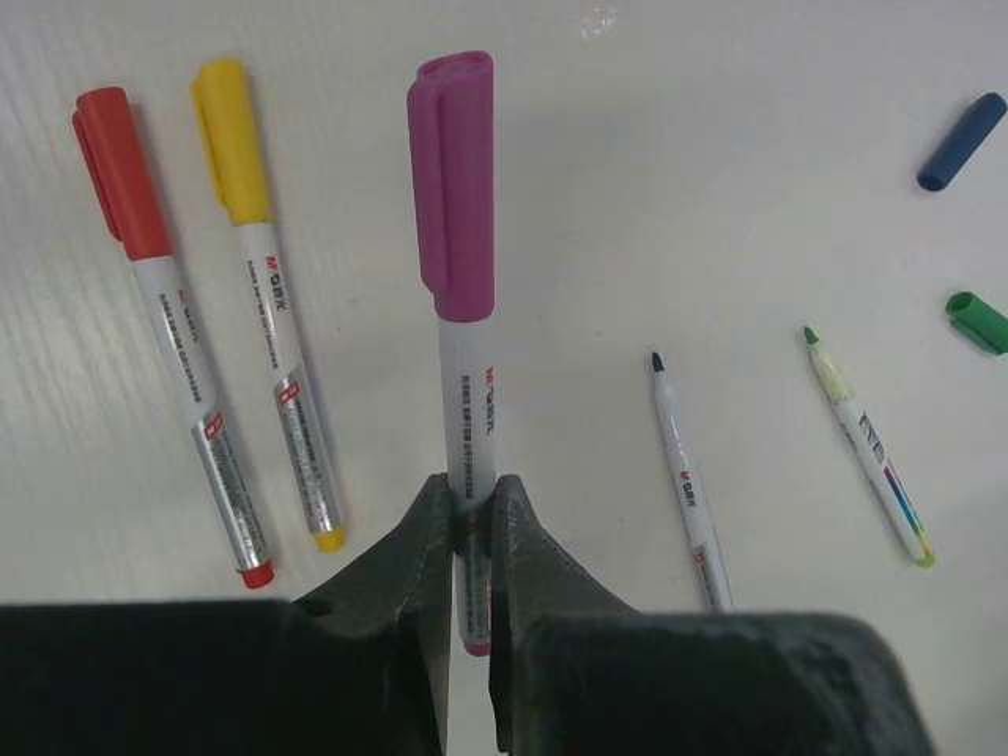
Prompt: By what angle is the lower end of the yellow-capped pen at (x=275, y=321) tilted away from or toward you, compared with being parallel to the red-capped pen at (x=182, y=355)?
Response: 1° away

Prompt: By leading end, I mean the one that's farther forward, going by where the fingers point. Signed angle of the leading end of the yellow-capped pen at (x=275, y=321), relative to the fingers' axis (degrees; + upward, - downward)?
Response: 56

